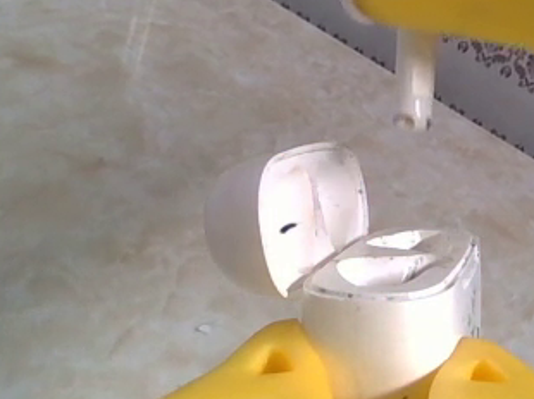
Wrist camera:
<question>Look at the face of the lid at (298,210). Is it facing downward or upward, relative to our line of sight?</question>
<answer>Upward</answer>
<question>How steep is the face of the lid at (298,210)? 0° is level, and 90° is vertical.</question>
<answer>49 deg</answer>
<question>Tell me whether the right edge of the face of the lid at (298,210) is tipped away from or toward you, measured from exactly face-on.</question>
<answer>Away from me</answer>
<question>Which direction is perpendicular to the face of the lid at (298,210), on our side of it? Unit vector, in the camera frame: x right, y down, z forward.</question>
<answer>x=0.85, y=-0.14, z=-0.51</answer>
